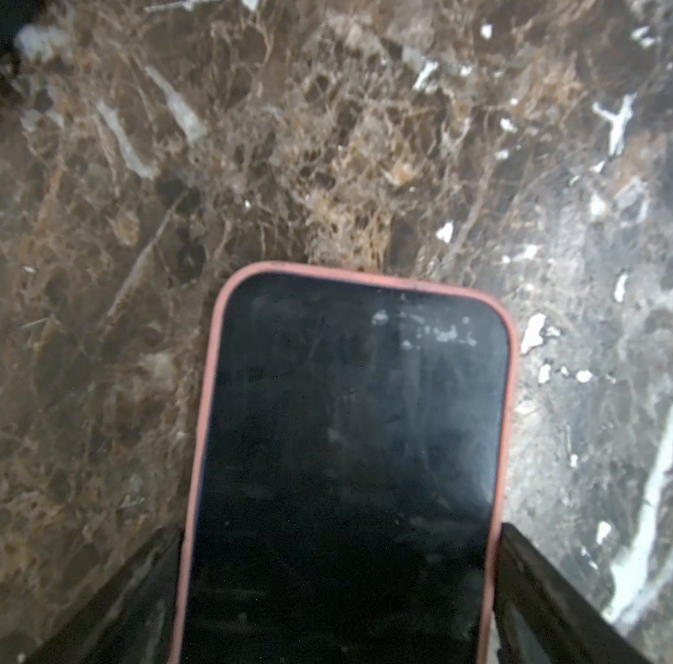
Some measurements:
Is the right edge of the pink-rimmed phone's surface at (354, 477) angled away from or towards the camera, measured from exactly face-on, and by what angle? away by 3°
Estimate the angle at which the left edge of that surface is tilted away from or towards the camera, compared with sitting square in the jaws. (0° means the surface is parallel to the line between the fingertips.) away by 1°
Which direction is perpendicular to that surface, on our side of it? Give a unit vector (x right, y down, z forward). (0.01, 0.00, -1.00)
